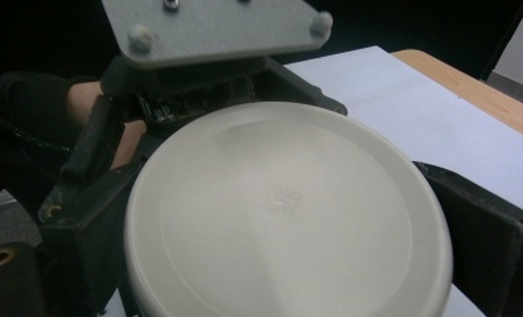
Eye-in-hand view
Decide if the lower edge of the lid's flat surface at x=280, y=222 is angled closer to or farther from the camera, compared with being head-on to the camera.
closer
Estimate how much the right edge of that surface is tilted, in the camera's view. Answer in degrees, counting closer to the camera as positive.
-7
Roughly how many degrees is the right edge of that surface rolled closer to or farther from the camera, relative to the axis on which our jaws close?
farther by 1°
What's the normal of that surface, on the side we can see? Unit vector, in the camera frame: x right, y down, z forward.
[0.05, -0.61, -0.79]
